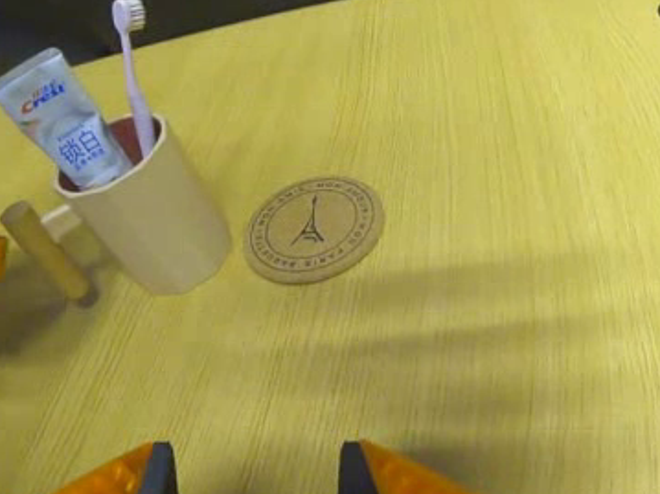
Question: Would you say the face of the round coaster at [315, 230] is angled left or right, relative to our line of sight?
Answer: left

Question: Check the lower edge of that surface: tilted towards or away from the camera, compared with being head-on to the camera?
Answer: towards

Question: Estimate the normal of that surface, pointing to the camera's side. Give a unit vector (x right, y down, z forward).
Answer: [-0.31, -0.60, -0.73]

